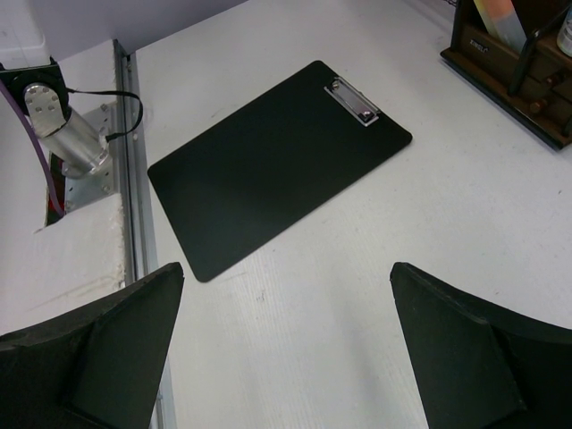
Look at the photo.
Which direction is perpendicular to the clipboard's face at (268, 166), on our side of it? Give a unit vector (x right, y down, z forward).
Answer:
(-0.25, -0.47, -0.85)
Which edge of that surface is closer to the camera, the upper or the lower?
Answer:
the lower edge
